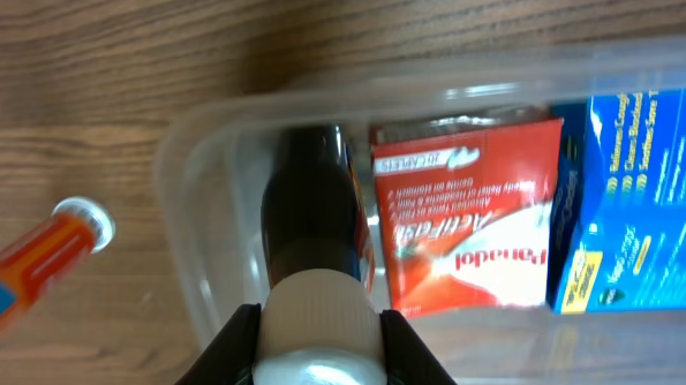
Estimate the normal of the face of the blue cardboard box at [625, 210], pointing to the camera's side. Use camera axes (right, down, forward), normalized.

(-0.08, 0.41, -0.91)

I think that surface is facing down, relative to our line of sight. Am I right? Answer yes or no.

Yes

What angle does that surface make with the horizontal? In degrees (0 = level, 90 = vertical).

3°

